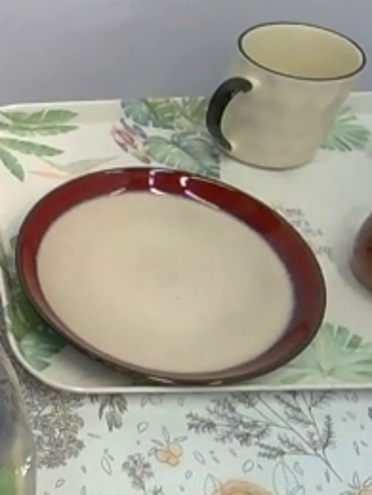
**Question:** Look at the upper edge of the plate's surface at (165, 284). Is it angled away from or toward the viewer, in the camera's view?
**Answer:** Away

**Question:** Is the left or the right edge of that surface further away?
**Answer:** Right

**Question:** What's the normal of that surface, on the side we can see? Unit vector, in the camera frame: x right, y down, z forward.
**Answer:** [0.23, -0.68, -0.70]

